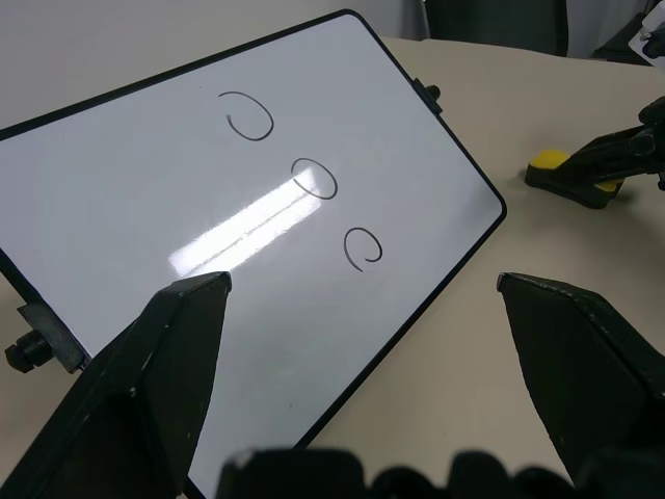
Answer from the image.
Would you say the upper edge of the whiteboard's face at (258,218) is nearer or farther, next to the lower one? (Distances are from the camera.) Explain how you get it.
Normal (right, down, forward): (0.43, -0.32, -0.84)
Result: Farther

